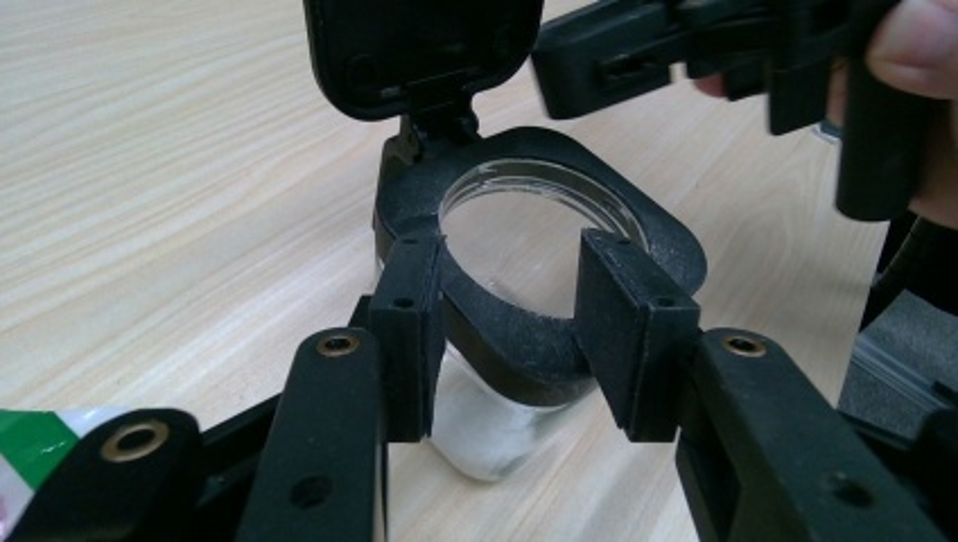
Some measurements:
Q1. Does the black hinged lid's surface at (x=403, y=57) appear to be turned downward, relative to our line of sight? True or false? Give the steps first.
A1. Normal (right, down, forward): [0.25, 0.64, -0.73]
Result: True.

